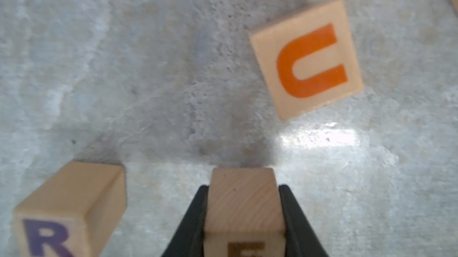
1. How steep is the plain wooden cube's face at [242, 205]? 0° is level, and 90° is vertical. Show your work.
Normal (right, down, forward): x=0.04, y=-0.83, z=-0.56
Up: x=-0.07, y=0.50, z=-0.87
Result: 86°.
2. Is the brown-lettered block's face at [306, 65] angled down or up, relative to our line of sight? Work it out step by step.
Normal (right, down, forward): x=-0.07, y=0.49, z=-0.87
Result: Down.
